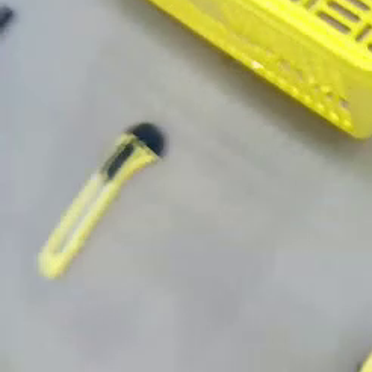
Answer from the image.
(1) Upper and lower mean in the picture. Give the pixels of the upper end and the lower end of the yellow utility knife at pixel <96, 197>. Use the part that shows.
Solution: <155, 125> and <41, 273>
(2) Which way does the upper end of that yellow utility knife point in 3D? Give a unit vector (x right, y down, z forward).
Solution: [0.66, -0.75, -0.01]
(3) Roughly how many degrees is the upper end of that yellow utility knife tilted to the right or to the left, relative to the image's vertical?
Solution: Right by 37 degrees
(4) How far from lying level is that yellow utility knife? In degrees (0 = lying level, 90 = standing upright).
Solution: 2 degrees
